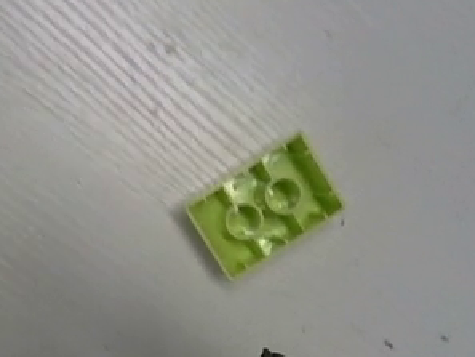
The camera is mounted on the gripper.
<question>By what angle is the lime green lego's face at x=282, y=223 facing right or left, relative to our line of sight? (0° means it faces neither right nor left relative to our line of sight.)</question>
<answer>right by 10°</answer>
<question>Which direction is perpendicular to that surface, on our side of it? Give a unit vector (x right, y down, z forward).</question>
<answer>[0.11, -0.06, -0.99]</answer>
